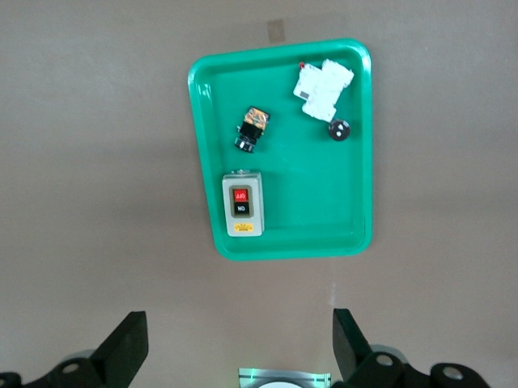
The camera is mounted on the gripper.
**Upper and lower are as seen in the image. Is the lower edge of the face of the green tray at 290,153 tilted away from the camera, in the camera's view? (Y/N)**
Y

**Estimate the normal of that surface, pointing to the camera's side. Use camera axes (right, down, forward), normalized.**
(-0.10, 0.31, -0.94)

